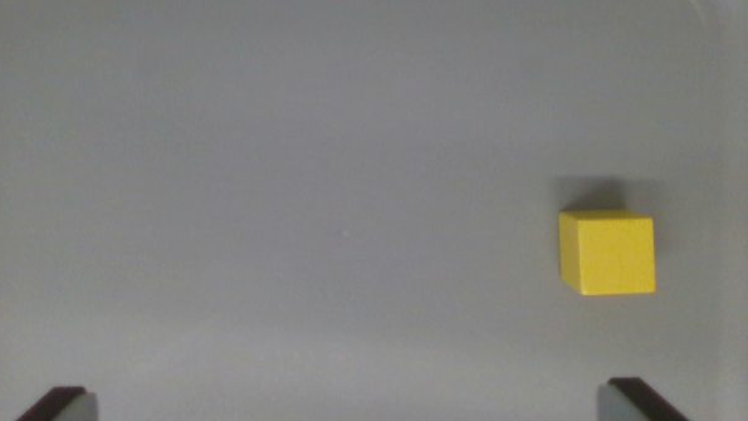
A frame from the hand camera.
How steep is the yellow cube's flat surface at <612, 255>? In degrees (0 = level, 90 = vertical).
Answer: 1°
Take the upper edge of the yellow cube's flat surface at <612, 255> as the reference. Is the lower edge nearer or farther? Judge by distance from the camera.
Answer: farther
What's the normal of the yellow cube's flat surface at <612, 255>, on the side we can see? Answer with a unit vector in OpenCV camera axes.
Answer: x=0.02, y=0.10, z=-0.99
